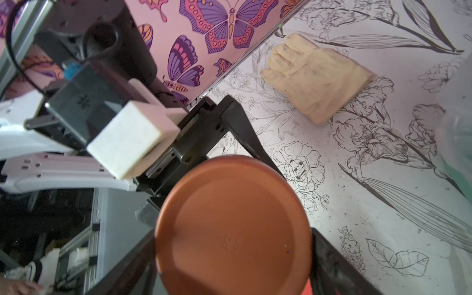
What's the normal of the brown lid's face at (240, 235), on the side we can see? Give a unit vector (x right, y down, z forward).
(-0.03, -0.03, -1.00)
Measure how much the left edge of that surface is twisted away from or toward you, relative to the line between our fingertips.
away from me by 3 degrees
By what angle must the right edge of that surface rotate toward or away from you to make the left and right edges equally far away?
turn it away from me by 1 degree
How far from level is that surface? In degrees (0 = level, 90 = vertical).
33 degrees
